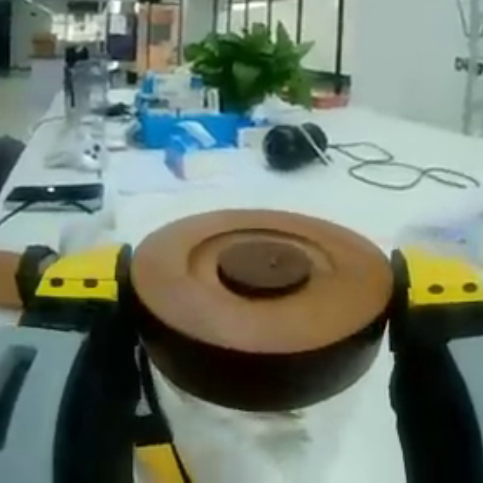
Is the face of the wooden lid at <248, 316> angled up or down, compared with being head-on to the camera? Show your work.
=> Normal (right, down, forward): x=0.00, y=-0.78, z=-0.62
Result: up
